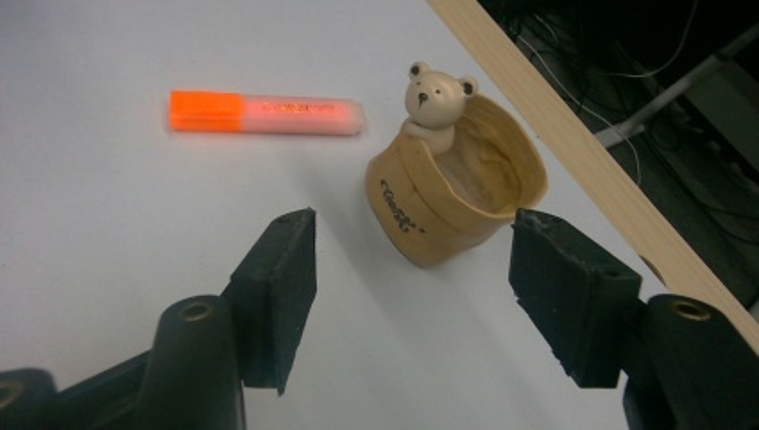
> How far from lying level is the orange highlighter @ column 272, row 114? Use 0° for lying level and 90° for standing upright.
0 deg
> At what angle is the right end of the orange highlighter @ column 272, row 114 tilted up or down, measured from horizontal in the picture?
2 deg down
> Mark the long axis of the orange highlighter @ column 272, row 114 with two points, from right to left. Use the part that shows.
column 364, row 118 and column 169, row 110
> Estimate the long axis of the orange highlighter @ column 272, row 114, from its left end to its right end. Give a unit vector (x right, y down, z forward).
(0.94, -0.04, 0.35)
